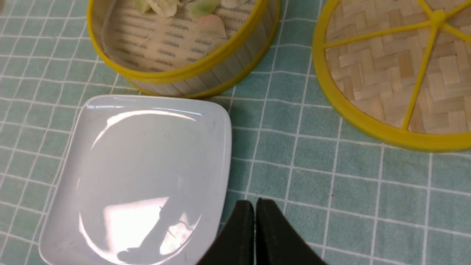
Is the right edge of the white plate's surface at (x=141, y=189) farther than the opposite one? no
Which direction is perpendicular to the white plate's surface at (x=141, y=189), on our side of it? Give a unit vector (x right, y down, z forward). (-0.29, -0.30, -0.91)
